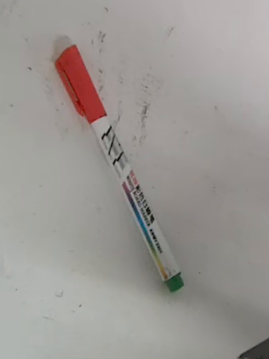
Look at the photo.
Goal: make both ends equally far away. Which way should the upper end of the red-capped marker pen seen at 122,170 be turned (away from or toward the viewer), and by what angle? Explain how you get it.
Ends: upper 62,48; lower 180,288
Axis, lower to upper (right, down, forward): [-0.46, -0.89, 0.06]
Result: turn it toward the viewer by 5°
